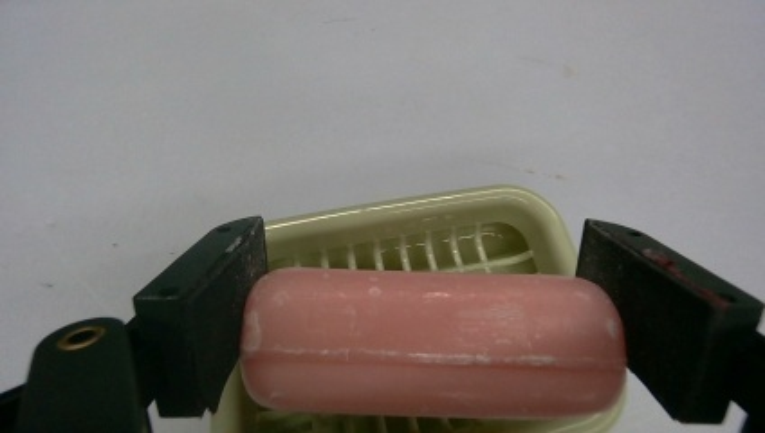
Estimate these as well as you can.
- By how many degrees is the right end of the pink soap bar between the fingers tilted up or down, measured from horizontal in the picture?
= 1° up
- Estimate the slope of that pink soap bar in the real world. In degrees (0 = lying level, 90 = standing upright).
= 4°
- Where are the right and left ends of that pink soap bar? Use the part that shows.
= [624, 341] and [240, 349]
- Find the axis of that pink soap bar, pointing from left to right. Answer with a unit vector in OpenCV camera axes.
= (1.00, -0.02, 0.00)
